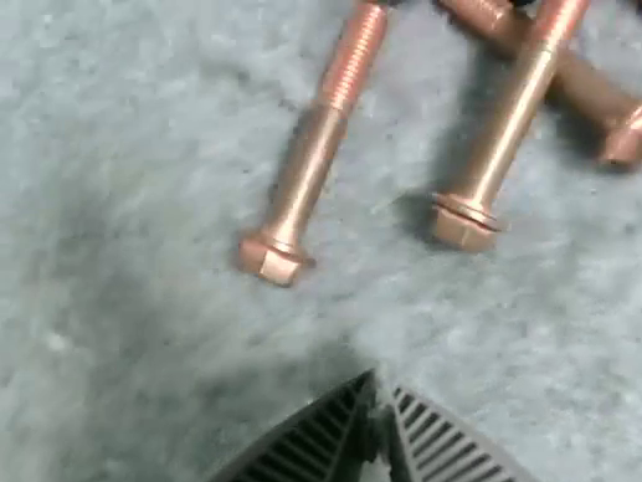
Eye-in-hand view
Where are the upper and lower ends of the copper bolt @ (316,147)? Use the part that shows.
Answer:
(374,0) and (264,279)
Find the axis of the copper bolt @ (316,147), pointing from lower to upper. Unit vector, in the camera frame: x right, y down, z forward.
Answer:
(0.38, -0.93, 0.03)
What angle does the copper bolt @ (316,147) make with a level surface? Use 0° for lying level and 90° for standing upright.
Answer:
0 degrees.
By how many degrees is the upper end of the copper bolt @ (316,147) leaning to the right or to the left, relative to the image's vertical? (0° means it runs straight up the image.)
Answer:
Right by 22 degrees.
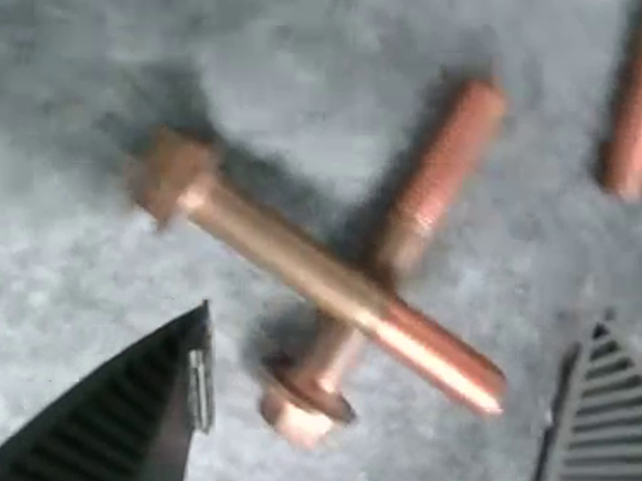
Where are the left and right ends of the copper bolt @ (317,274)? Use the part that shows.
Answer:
(142,155) and (505,403)
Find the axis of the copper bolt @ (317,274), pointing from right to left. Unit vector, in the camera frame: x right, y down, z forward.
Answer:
(-0.78, -0.55, -0.31)
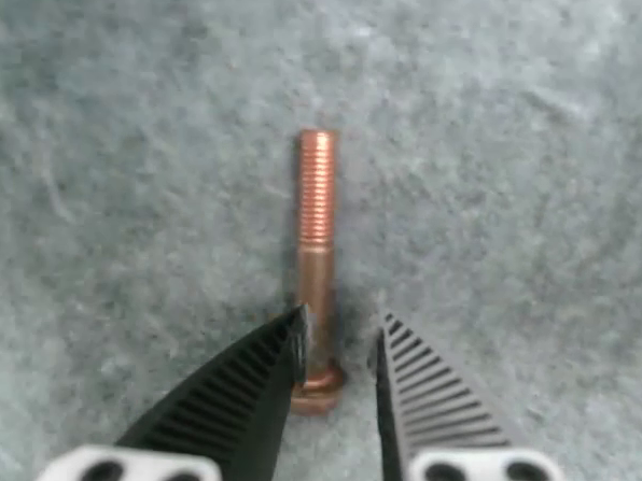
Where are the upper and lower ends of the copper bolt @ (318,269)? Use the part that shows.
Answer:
(312,129) and (324,413)
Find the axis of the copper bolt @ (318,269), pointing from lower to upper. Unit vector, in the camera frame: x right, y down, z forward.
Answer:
(-0.04, -0.98, -0.21)
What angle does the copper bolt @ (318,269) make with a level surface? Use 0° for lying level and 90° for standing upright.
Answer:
5 degrees.
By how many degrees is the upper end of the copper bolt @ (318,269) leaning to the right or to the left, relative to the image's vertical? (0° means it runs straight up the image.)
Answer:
Left by 2 degrees.
